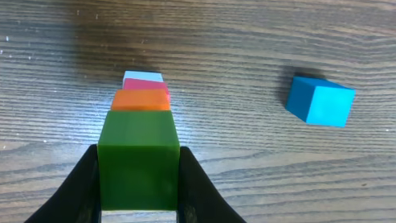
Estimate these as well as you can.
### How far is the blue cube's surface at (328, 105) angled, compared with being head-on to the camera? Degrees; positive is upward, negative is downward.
-21

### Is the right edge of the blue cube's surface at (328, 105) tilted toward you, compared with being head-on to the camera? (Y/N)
N

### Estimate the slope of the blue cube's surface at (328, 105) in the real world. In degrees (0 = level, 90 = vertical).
2°

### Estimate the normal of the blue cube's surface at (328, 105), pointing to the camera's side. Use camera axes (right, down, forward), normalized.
(0.17, 0.33, -0.93)

